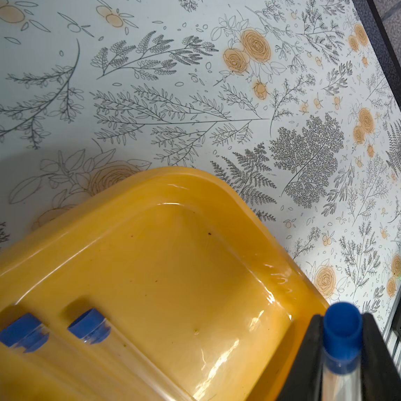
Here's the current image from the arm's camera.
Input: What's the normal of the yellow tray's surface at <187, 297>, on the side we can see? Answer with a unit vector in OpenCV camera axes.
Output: x=0.25, y=-0.12, z=-0.96
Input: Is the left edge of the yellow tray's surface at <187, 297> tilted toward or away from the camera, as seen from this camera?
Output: Toward the camera
